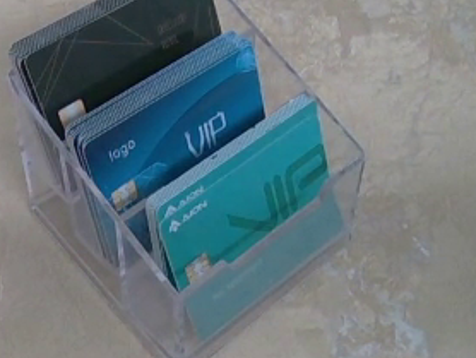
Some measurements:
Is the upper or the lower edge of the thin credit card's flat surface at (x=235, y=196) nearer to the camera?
the upper edge
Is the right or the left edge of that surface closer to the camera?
the left edge
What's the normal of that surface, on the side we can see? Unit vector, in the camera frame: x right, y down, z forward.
(0.72, 0.19, -0.67)
